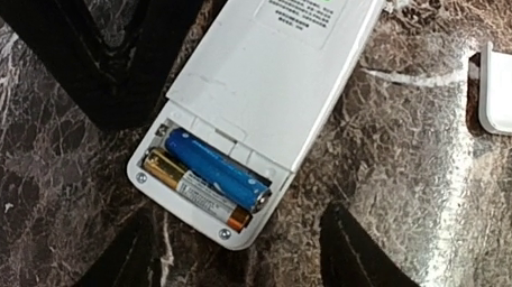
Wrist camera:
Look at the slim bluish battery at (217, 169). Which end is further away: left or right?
left
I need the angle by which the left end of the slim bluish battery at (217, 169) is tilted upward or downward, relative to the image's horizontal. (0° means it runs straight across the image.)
up by 35 degrees
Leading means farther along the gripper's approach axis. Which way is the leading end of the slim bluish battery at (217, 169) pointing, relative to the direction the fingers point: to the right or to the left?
left
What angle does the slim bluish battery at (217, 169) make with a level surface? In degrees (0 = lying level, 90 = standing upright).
9 degrees
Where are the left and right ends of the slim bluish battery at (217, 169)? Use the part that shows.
(169, 134) and (265, 202)
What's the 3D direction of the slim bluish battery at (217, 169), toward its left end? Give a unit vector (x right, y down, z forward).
x=-0.80, y=-0.52, z=0.28
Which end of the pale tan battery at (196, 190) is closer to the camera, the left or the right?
right
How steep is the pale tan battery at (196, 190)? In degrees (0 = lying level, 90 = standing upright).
5 degrees
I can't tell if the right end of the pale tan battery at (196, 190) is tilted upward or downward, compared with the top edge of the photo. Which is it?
down
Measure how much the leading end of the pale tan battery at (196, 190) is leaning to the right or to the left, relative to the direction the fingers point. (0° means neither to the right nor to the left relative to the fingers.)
left by 56 degrees
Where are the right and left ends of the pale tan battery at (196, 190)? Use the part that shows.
(247, 224) and (147, 153)
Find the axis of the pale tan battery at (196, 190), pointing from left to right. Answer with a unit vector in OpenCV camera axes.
x=0.83, y=0.51, z=-0.21
